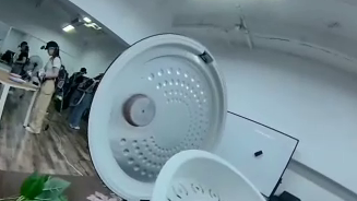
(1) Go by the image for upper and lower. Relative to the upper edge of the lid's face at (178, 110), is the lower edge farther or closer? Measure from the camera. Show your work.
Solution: Normal (right, down, forward): [0.69, 0.14, -0.71]
Result: Farther
